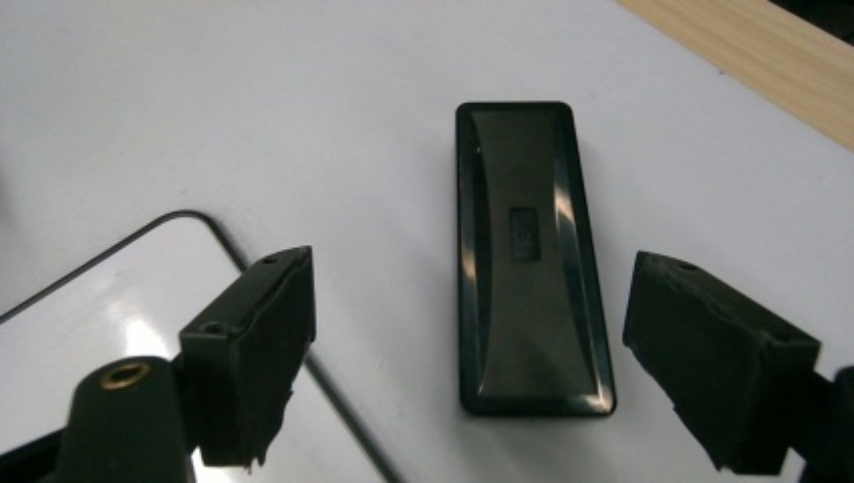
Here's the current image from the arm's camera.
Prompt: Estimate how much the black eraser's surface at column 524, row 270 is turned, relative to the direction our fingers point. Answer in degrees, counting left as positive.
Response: 4

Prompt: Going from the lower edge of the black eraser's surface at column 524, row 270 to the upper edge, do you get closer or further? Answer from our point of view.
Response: further

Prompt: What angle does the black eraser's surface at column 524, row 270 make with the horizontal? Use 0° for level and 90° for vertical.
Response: 3°

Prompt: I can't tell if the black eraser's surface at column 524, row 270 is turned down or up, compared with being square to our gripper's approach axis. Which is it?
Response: up

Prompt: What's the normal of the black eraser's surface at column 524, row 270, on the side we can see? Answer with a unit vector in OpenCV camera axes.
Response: x=-0.05, y=-0.38, z=-0.92

